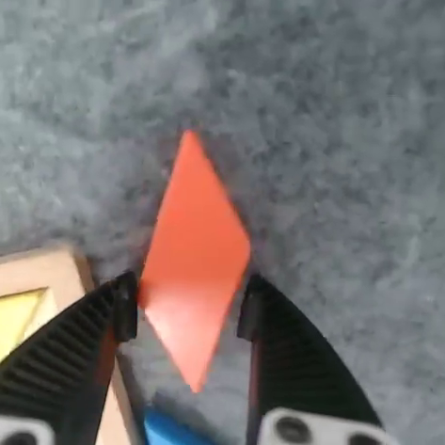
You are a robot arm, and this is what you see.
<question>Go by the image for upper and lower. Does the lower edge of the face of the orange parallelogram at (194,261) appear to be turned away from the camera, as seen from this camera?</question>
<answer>yes</answer>
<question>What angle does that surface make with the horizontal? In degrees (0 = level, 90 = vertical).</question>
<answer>5 deg</answer>
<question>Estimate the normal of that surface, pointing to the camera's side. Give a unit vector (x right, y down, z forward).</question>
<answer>(-0.07, 0.26, -0.96)</answer>
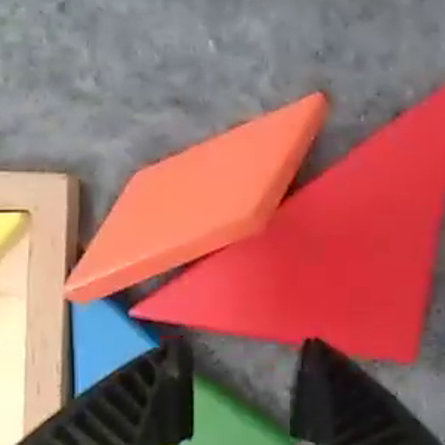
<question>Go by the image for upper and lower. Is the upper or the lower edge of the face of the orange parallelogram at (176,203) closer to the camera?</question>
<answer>lower</answer>
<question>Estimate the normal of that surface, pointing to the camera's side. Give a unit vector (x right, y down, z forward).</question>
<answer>(-0.39, -0.52, -0.76)</answer>
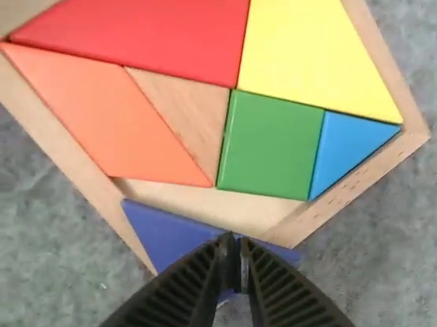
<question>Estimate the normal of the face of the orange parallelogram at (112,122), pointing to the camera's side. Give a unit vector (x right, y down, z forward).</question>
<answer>(0.16, 0.06, -0.98)</answer>
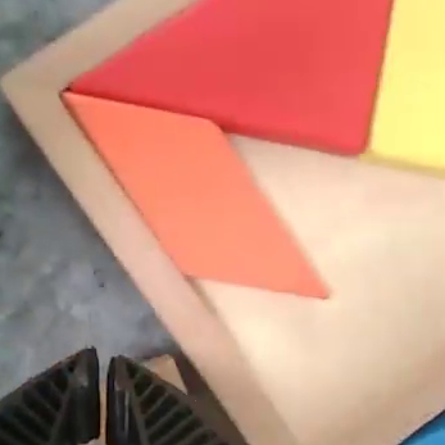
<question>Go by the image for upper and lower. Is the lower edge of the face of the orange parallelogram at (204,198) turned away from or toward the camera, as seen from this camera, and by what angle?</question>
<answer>toward by 5 deg</answer>
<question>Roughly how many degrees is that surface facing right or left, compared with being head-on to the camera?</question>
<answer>right by 14 deg</answer>
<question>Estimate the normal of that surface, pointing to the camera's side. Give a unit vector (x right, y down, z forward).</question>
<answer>(0.26, -0.04, -0.96)</answer>
